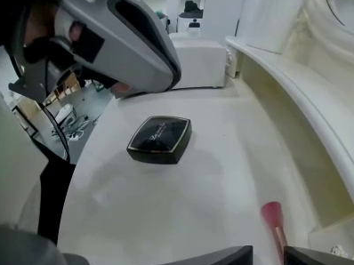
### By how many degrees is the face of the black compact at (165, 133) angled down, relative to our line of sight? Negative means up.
-49

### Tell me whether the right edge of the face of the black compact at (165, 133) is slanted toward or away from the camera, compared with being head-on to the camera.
toward

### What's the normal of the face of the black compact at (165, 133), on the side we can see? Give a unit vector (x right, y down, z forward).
(-0.19, -0.74, -0.64)

